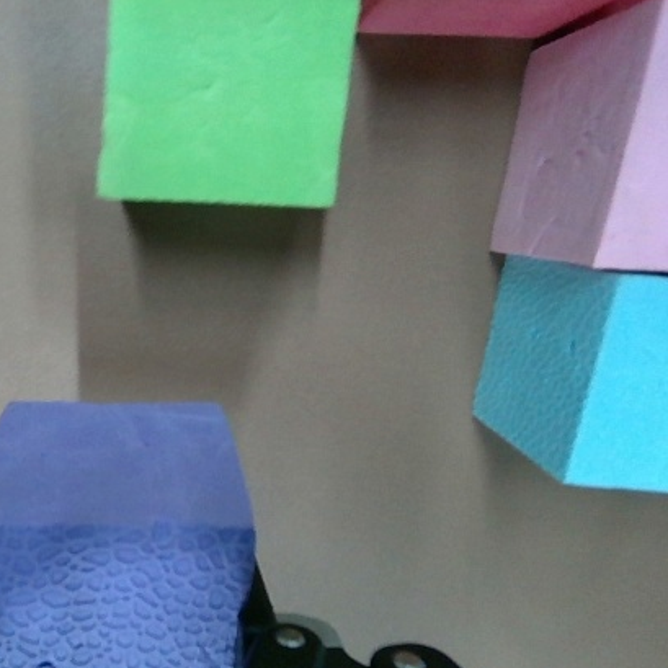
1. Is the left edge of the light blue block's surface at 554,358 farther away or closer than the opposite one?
Farther away
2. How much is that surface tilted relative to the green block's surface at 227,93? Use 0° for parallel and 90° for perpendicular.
88 degrees
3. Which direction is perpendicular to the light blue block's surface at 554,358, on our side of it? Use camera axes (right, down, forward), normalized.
[-0.96, -0.10, -0.26]
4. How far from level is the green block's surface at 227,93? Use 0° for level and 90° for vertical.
2 degrees
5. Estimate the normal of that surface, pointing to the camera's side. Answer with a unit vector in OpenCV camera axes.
[0.21, 0.19, -0.96]
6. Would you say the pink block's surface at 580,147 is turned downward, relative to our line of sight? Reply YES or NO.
NO
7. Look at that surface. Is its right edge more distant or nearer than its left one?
Nearer
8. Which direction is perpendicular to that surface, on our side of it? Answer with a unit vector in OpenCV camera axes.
[-0.97, -0.09, -0.24]
